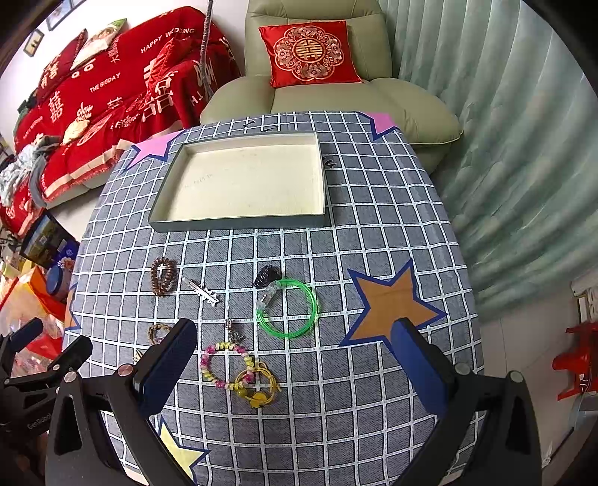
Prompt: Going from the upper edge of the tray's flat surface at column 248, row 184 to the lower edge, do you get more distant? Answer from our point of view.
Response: No.

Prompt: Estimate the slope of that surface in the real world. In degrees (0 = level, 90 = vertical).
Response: 1°.

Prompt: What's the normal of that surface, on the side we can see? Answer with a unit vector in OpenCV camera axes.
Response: x=-0.01, y=-0.48, z=-0.88

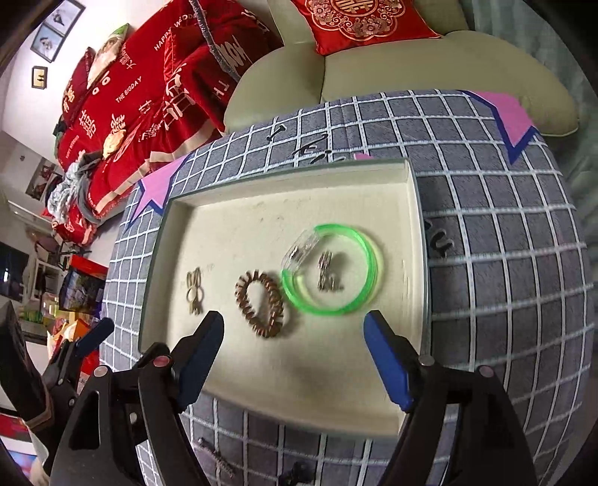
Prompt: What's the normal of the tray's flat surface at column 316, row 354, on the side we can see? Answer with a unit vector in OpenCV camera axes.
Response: x=-0.36, y=-0.34, z=-0.87

